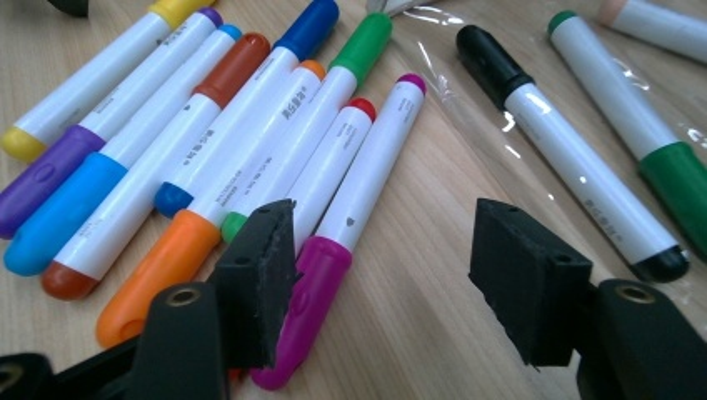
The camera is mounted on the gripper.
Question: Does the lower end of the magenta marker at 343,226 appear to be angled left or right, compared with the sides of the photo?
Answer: Left.

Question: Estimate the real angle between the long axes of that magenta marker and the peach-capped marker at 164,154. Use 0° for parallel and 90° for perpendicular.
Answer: 3 deg.

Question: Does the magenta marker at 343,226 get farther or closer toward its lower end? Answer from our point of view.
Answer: Closer.

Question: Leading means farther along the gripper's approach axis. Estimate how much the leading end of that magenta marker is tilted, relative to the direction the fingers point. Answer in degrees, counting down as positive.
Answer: -43

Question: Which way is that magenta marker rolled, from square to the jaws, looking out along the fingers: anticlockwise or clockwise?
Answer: Clockwise.

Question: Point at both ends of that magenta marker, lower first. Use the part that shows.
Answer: 269,390 and 412,73

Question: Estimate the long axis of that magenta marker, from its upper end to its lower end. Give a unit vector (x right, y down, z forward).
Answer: x=-0.37, y=0.80, z=-0.47

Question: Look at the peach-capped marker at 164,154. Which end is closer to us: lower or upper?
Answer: The lower end.

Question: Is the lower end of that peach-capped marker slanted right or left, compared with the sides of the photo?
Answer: Left.

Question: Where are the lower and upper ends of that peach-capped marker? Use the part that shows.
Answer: 55,296 and 259,33

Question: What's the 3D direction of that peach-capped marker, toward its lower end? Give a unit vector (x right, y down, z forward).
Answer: x=-0.38, y=0.82, z=-0.42

